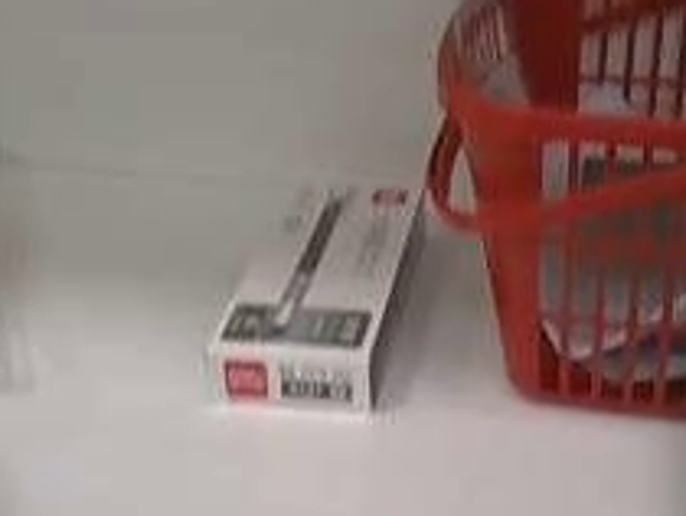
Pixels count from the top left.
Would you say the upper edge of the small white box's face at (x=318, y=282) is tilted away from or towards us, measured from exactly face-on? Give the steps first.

Normal (right, down, forward): [-0.04, -0.89, -0.45]
Result: Away

